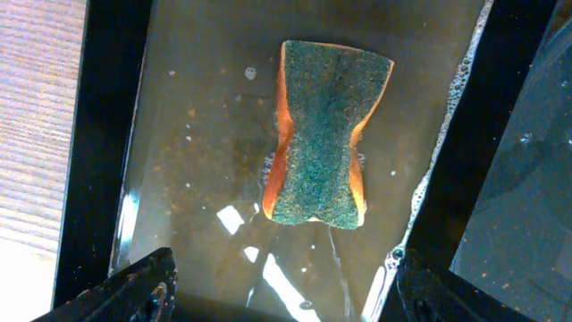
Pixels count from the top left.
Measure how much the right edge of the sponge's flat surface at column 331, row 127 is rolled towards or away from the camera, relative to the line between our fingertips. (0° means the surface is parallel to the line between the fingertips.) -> 1 deg towards
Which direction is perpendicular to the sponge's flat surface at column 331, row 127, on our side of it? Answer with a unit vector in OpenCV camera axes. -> (-0.02, 0.17, -0.98)
